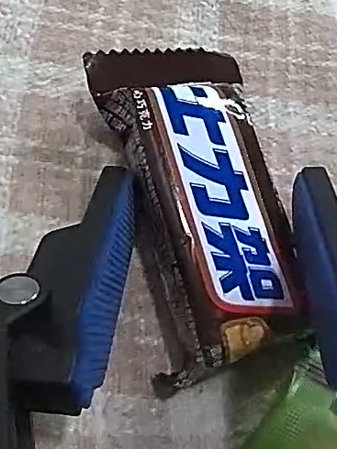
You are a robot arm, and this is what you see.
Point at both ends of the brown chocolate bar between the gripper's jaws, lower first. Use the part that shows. column 246, row 374 and column 163, row 34
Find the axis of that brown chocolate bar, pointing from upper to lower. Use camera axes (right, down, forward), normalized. (0.20, 0.96, -0.20)
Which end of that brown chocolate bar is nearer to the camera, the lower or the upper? The lower end.
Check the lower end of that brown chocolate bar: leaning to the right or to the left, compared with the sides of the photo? To the right.
